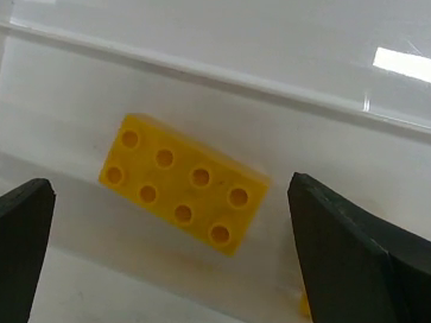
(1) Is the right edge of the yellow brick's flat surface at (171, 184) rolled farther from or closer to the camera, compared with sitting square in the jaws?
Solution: Closer to the camera
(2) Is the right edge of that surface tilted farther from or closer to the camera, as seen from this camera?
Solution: Closer to the camera
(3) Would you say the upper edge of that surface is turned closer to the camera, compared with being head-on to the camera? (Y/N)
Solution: Y
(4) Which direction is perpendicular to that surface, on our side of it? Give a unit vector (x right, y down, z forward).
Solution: x=-0.22, y=0.11, z=-0.97
